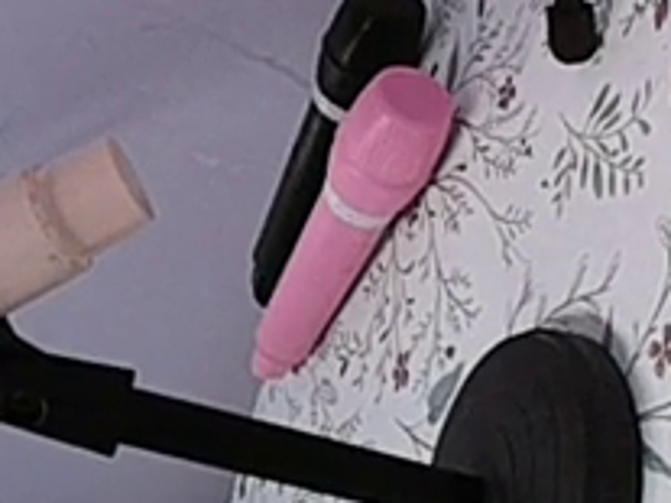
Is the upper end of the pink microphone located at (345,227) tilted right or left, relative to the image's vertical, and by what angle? right by 28 deg
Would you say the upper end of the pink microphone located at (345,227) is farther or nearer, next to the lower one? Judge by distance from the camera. nearer
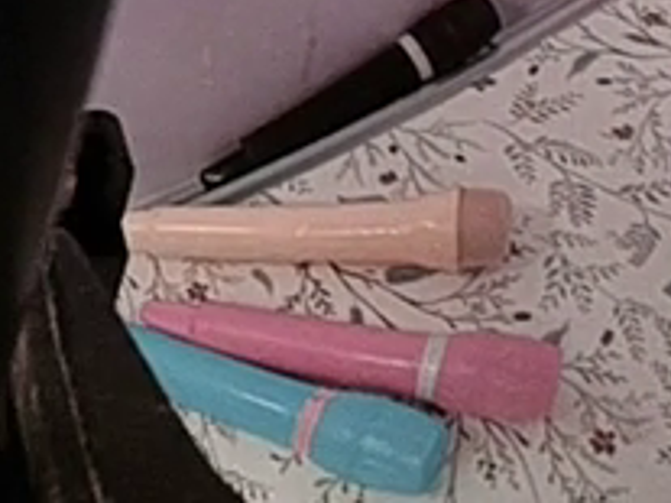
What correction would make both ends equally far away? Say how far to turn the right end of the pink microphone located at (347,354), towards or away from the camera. turn it away from the camera by 16 deg
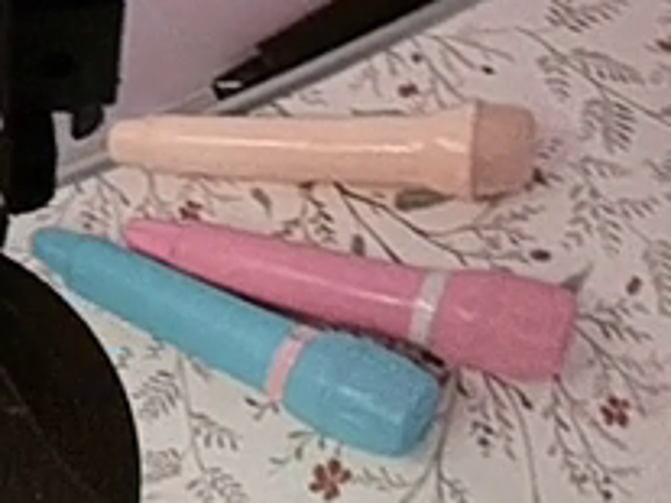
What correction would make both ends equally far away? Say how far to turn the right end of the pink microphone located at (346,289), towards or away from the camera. turn it away from the camera by 22 deg
